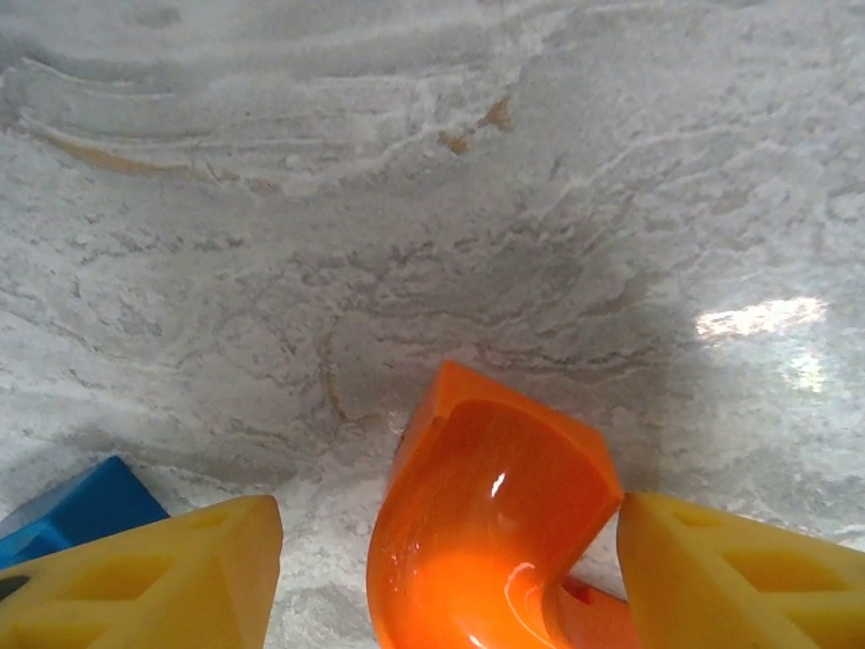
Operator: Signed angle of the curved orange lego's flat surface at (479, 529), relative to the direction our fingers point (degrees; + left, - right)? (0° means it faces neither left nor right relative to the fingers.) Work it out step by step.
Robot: Normal (right, down, forward): (-0.03, 0.18, -0.98)
Fingers: (0.02, -0.43, 0.90)
Result: 0
